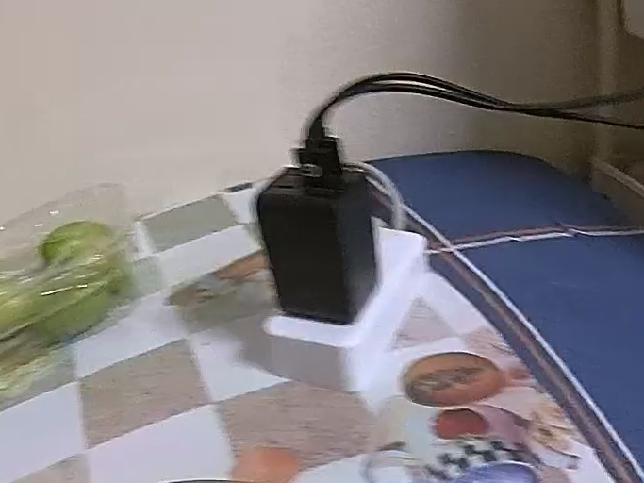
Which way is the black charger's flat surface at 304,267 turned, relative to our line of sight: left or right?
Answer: left
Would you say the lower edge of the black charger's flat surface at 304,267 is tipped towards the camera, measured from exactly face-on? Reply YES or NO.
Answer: NO
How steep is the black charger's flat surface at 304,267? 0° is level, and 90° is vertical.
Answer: 89 degrees
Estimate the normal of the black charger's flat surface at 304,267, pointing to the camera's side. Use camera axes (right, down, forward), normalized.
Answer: [-0.31, 0.50, -0.81]
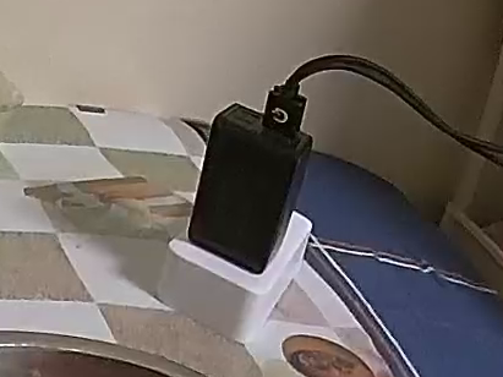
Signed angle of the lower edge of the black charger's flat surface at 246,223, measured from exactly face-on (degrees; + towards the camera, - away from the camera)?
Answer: -22
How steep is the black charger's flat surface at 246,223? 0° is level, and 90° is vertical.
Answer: 89 degrees
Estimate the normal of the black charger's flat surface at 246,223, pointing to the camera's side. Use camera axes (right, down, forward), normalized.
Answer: [-0.20, 0.32, -0.93]
